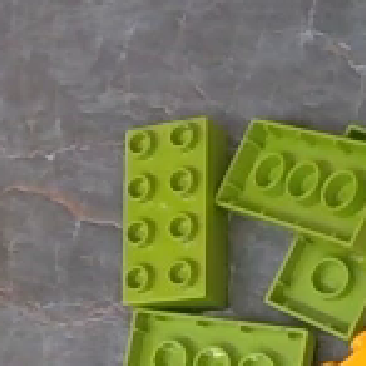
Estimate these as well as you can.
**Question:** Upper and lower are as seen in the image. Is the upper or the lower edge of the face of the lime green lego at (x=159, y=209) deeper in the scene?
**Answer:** The upper edge

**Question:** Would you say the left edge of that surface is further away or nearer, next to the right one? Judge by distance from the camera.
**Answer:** Further away

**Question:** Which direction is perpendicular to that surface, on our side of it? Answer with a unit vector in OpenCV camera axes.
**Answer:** (-0.43, -0.31, -0.85)

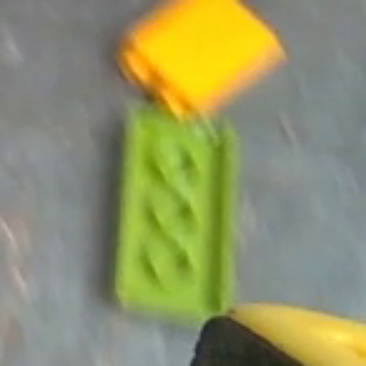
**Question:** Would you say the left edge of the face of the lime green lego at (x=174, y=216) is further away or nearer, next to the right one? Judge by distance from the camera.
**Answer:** Nearer

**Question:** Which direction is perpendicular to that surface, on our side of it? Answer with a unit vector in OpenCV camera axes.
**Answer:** (0.30, -0.25, -0.92)

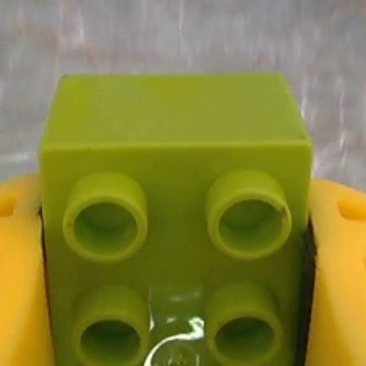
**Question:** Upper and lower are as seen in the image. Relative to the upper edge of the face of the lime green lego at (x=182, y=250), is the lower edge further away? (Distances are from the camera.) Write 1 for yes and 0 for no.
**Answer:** 1

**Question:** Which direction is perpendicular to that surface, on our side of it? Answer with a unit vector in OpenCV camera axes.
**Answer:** (0.05, 0.51, -0.86)

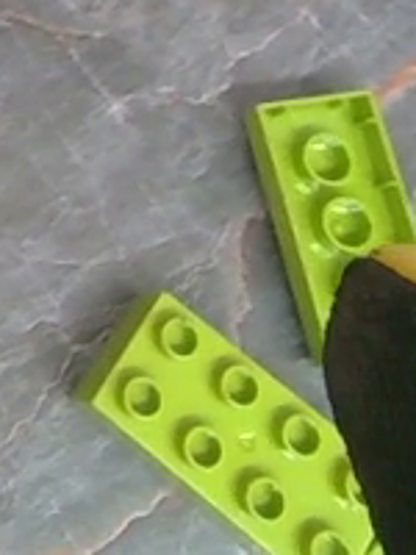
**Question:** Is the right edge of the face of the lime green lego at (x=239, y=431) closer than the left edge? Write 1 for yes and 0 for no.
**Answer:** 0

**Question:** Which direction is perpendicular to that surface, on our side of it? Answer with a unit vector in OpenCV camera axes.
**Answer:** (0.36, -0.06, -0.93)

